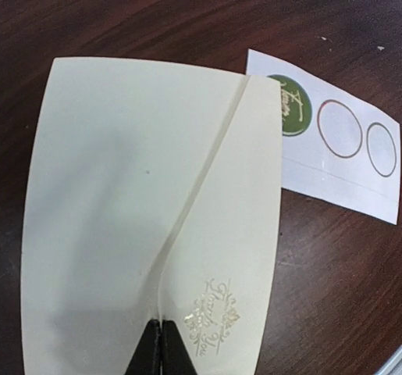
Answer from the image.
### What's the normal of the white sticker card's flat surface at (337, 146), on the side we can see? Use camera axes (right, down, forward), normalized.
[0.19, -0.11, -0.97]

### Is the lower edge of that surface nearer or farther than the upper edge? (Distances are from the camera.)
nearer

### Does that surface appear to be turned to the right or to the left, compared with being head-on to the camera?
to the right

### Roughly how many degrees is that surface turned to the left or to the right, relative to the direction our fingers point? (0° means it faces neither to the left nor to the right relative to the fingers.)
to the right by 3°

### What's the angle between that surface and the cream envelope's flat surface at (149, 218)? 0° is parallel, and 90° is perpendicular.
1°

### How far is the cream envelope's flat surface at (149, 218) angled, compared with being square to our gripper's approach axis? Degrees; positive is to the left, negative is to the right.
-2

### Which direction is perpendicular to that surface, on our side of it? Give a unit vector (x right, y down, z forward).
[0.19, -0.12, -0.98]

